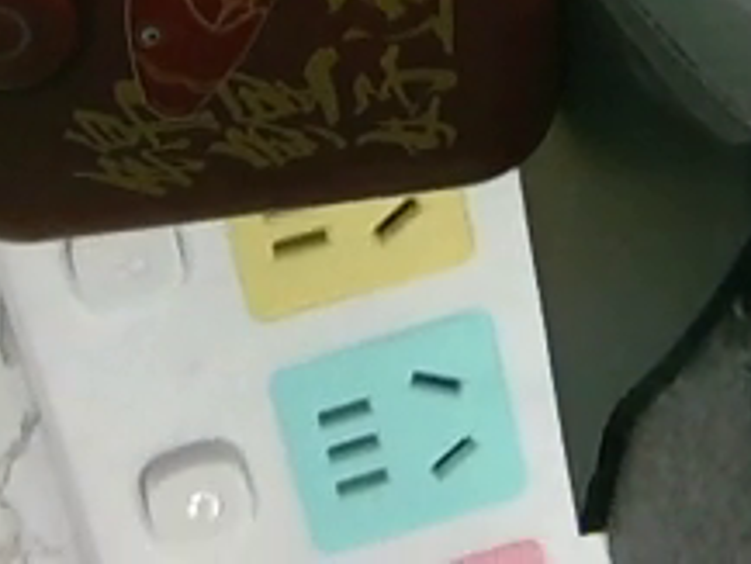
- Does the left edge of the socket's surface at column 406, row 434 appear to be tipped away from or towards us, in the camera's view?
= Towards
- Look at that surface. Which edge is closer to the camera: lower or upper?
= Upper
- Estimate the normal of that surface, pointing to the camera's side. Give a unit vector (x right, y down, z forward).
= [0.24, 0.49, -0.84]
